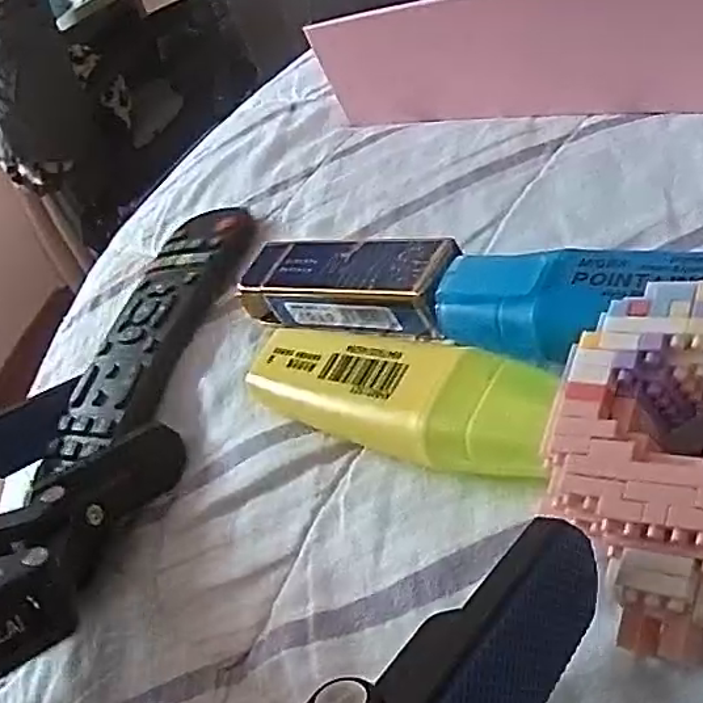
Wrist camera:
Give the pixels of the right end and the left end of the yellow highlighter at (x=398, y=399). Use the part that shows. (x=552, y=431) and (x=248, y=362)
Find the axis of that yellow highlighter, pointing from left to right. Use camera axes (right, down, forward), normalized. x=0.63, y=0.10, z=-0.77
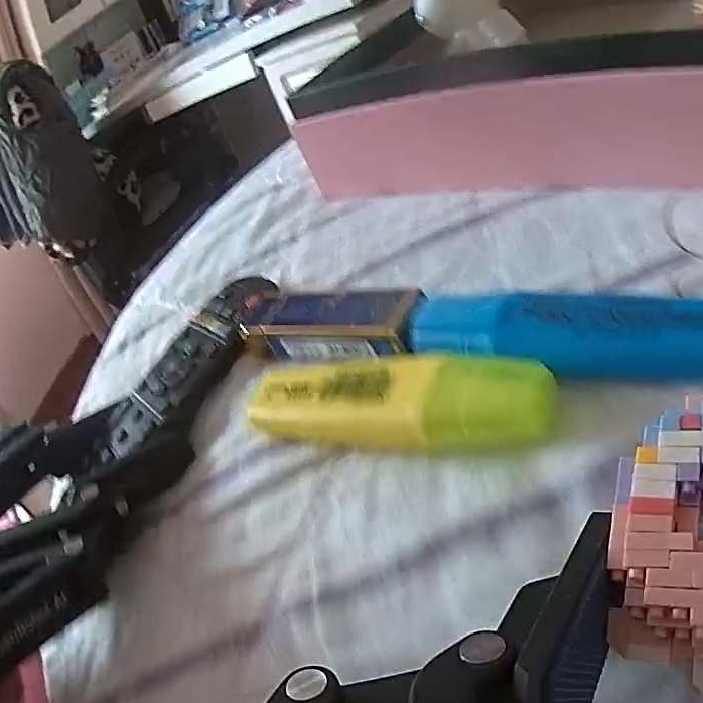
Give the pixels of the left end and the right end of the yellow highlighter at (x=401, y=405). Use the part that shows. (x=246, y=404) and (x=559, y=405)
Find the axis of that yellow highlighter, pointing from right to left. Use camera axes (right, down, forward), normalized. x=-0.75, y=0.04, z=0.66
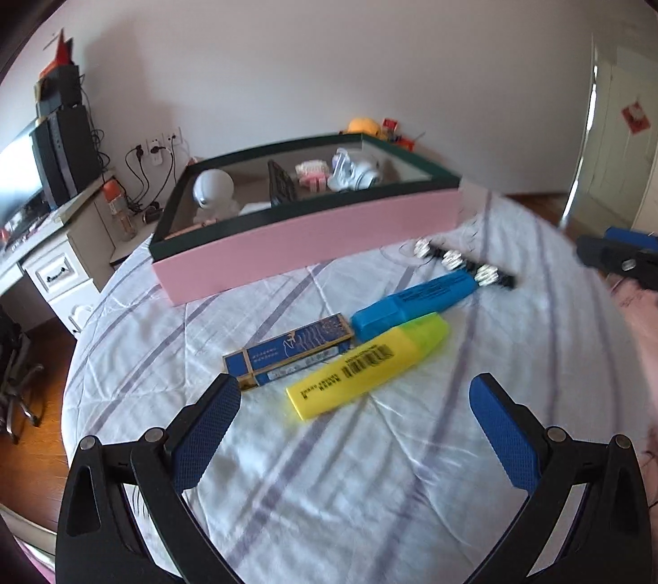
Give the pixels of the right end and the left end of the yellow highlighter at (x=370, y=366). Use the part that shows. (x=445, y=319) and (x=293, y=408)
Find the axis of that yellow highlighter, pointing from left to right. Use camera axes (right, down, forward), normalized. x=0.87, y=-0.41, z=0.27
